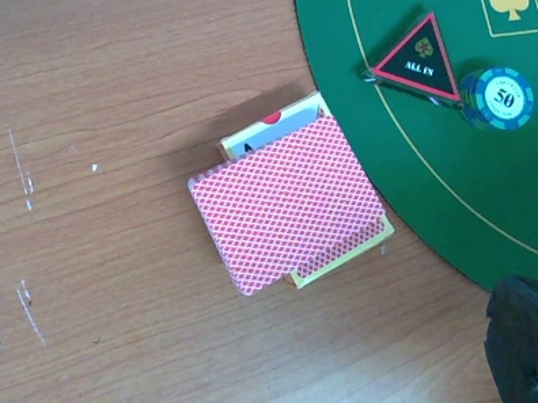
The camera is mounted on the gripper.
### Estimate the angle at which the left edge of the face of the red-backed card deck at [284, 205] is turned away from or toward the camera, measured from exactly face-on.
toward by 16 deg

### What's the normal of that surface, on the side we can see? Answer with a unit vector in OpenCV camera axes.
[0.25, -0.02, -0.97]

